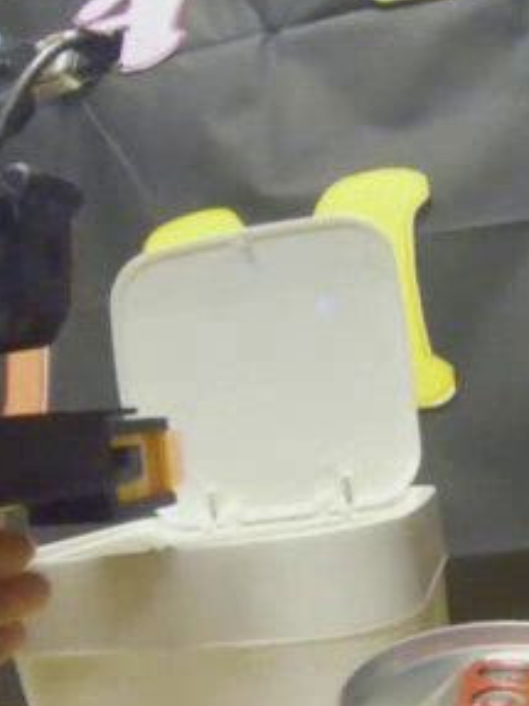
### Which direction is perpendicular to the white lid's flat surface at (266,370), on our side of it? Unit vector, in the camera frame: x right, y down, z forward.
x=-0.27, y=-0.03, z=-0.96

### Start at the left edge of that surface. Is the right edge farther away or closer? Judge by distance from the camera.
closer

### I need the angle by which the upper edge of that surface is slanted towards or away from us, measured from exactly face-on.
1 deg away

